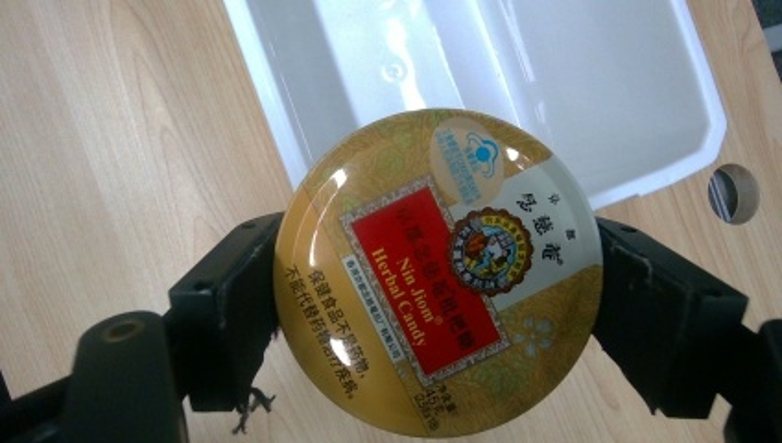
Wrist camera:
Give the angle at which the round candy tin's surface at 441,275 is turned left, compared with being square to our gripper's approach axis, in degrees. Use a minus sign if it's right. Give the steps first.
Normal (right, down, forward): x=0.03, y=0.05, z=-1.00
Fingers: x=-0.01, y=-0.31, z=0.95
Result: -1
